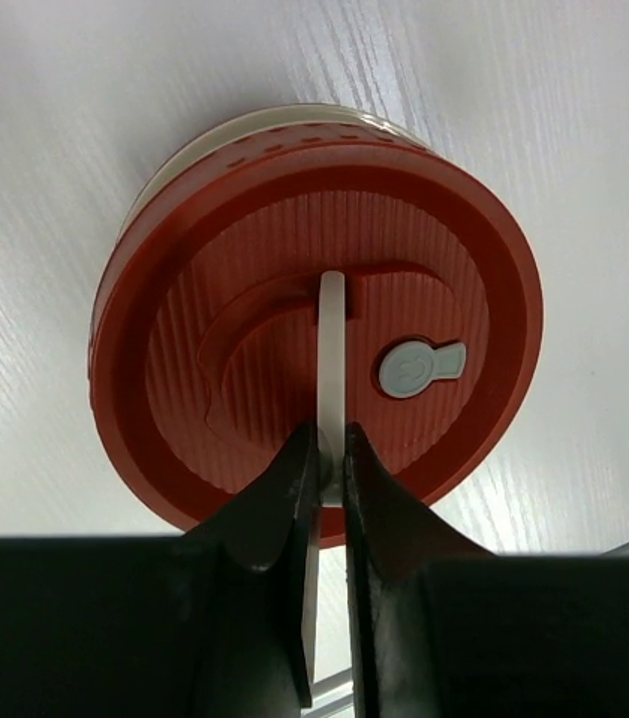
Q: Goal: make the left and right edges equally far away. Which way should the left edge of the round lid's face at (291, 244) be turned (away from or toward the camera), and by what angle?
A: Turn it 11° away from the camera
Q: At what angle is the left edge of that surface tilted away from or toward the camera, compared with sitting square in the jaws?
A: 15° toward
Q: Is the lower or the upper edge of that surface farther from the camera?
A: Lower
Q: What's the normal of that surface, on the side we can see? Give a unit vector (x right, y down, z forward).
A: [0.22, 0.45, -0.86]
